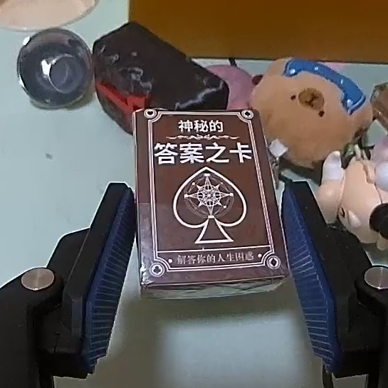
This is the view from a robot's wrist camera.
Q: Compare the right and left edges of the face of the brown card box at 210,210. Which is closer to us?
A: Left
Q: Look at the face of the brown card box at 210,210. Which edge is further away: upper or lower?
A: Upper
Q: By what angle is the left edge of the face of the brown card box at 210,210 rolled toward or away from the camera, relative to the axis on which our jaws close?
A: 6 deg toward
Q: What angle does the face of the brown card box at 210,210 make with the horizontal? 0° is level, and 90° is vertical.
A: 13 deg
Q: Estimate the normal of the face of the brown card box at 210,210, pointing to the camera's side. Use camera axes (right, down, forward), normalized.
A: x=0.10, y=-0.37, z=-0.92
